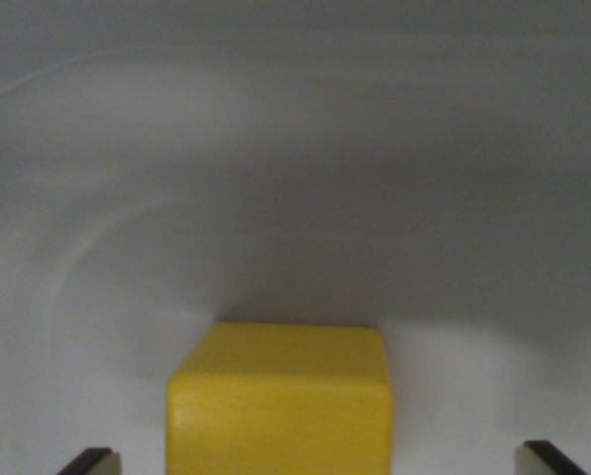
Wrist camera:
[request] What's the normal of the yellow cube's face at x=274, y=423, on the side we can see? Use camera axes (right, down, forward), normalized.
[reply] (-0.06, 0.02, -1.00)
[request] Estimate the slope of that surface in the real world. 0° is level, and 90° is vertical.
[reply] 5°
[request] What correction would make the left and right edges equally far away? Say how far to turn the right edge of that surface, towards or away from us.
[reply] turn it away from us by 6°
